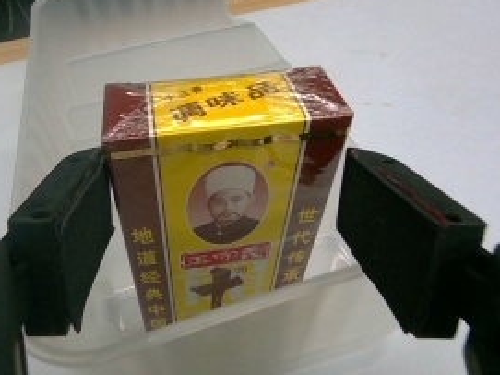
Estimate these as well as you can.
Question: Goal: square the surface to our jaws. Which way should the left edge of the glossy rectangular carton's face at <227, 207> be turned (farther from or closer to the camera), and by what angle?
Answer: turn it 6° farther from the camera

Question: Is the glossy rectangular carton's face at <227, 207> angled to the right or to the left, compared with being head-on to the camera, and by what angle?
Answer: 14° right

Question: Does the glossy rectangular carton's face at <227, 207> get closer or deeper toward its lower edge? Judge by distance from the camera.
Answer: deeper

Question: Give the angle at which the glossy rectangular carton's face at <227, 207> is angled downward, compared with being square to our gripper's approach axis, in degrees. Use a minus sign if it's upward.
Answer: 18

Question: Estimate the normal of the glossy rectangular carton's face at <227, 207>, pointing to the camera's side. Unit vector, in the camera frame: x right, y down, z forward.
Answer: x=0.23, y=0.64, z=-0.74

